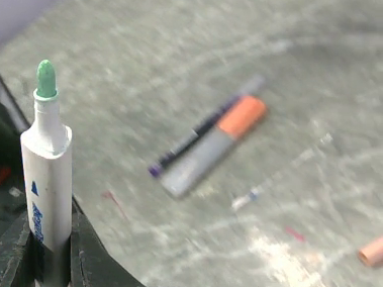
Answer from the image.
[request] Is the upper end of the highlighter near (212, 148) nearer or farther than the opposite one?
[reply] farther
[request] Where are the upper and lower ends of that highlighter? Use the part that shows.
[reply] (260, 100) and (168, 192)
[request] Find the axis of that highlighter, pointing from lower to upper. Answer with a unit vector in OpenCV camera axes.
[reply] [0.68, -0.71, 0.19]
